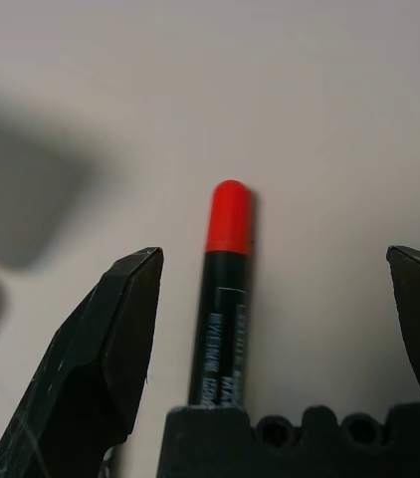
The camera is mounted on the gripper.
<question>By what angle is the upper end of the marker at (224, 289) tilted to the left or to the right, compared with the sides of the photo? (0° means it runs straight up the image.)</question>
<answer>To the right by 4°.</answer>
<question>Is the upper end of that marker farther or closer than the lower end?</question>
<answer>Farther.</answer>
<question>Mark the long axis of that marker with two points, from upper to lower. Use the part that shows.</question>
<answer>(233, 180) and (215, 406)</answer>
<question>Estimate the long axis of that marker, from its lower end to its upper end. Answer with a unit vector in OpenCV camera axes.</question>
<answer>x=0.09, y=-0.94, z=0.33</answer>
